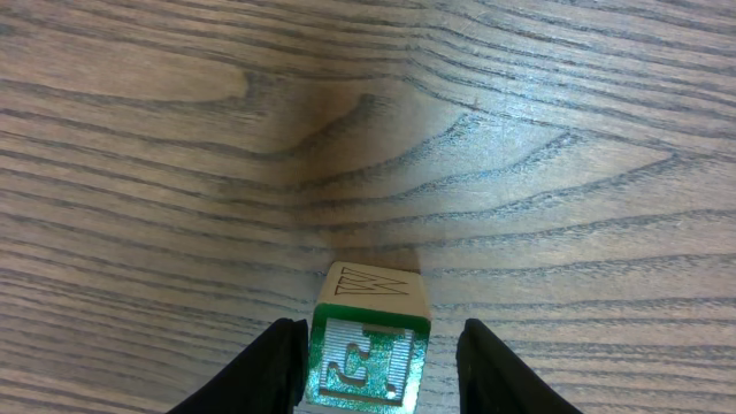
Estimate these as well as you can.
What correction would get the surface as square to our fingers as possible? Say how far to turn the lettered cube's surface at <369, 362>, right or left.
Turn it 1° left
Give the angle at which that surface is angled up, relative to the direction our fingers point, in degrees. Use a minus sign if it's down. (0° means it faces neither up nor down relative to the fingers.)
21
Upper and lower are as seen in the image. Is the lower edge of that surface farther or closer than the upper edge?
Farther
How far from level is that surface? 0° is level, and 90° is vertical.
7°
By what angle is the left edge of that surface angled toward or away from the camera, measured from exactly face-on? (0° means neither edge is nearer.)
1° toward the camera
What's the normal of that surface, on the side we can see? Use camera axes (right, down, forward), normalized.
x=0.02, y=0.08, z=-1.00
